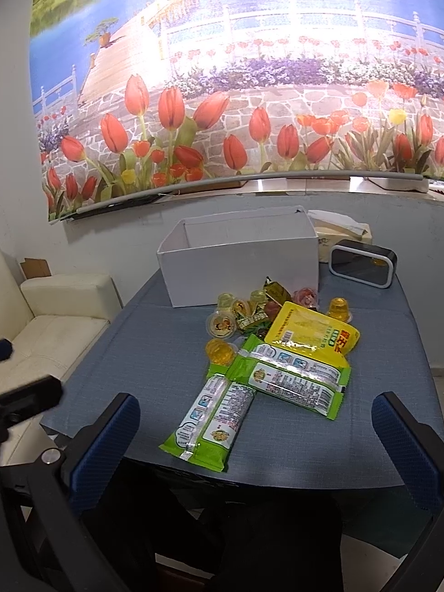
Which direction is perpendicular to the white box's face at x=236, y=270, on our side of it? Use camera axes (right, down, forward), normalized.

(-0.10, 0.54, -0.83)

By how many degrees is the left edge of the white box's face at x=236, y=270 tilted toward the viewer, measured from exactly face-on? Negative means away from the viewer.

-4

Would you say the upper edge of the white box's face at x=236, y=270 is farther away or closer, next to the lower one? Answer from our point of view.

closer

